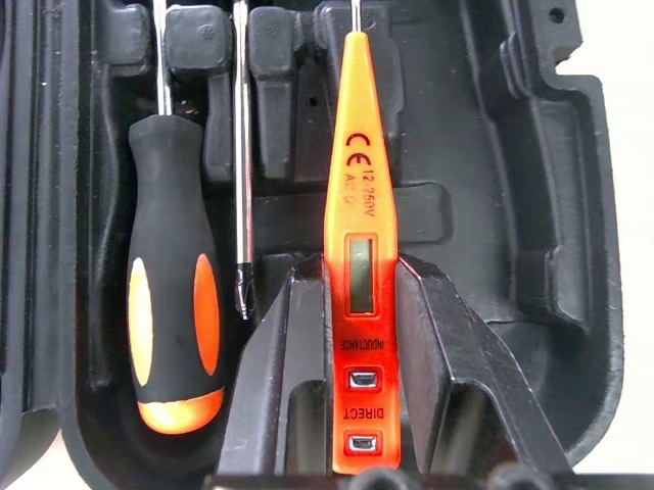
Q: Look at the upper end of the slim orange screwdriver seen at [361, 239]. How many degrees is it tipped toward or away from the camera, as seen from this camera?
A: 5° away from the camera
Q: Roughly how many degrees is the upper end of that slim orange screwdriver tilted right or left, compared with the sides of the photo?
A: 1° left
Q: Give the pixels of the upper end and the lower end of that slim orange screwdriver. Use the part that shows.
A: [354, 0] and [366, 473]
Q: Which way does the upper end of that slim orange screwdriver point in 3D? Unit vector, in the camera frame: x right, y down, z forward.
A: (-0.02, -1.00, 0.06)
